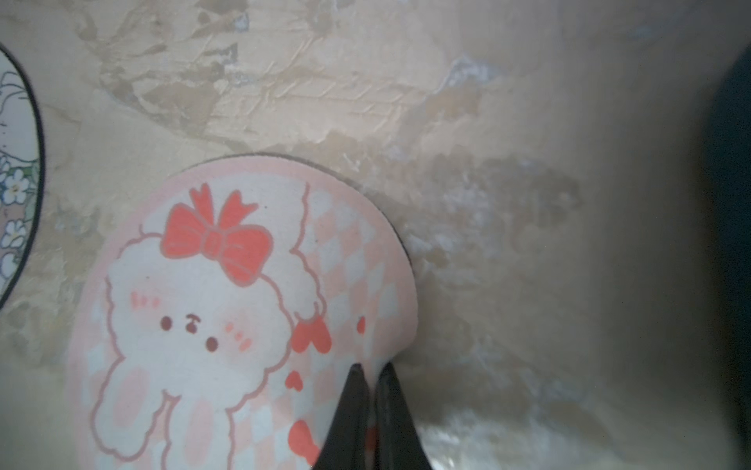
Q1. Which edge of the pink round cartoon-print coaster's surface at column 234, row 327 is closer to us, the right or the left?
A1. The right edge.

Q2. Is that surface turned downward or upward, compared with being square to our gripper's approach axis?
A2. Upward.

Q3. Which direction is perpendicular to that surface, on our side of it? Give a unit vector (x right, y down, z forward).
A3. x=-0.13, y=-0.07, z=-0.99

